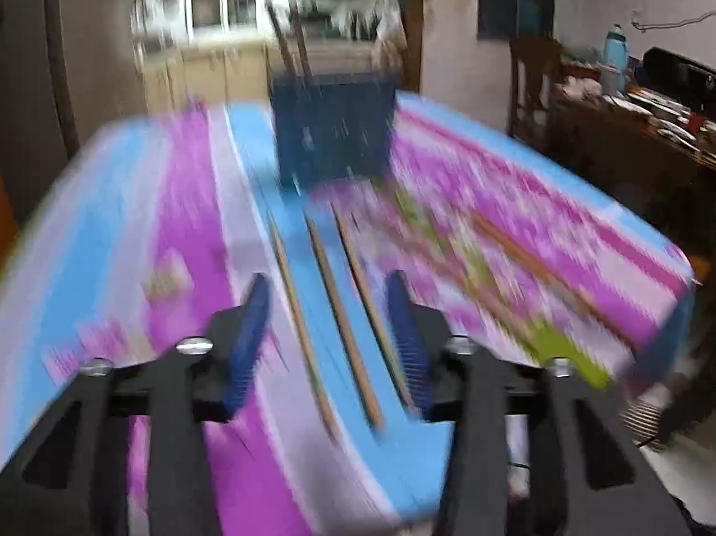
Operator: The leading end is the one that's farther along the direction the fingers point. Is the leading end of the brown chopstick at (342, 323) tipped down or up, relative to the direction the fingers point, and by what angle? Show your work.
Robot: Ends: upper (308, 214); lower (379, 429)
Axis, lower to upper (right, down, forward): [-0.28, -0.63, 0.72]
Fingers: [-0.10, -0.47, 0.88]
Result: Up by 12°.
